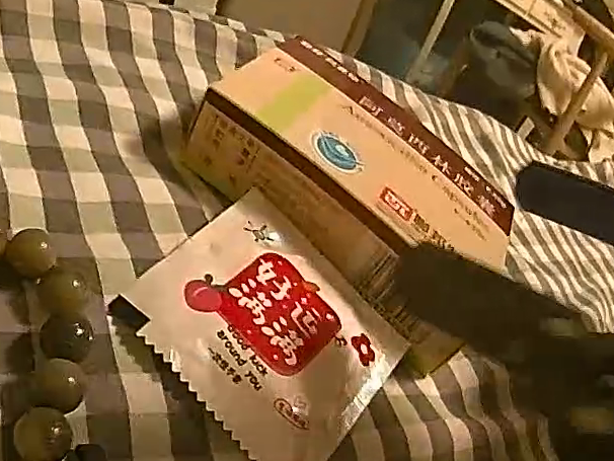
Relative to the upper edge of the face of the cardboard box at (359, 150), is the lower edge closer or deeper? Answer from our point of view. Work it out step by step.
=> Normal (right, down, forward): [0.46, -0.62, -0.63]
Result: Closer
